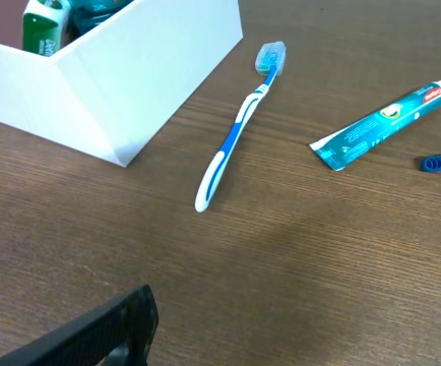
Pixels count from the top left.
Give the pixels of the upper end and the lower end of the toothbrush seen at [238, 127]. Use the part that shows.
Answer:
[283, 42] and [194, 210]
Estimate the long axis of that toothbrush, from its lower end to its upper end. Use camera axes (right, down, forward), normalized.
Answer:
[0.37, -0.78, 0.51]
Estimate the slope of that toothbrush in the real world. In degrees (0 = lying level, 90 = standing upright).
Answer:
2°
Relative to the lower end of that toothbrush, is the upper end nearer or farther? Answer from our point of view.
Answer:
Farther
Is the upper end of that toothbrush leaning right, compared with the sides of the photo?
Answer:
Yep
